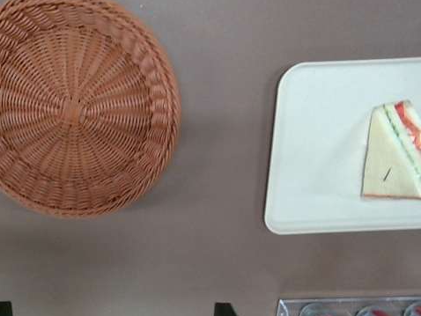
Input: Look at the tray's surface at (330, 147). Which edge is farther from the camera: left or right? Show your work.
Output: Normal (right, down, forward): [0.19, 0.28, -0.94]
Result: the right edge
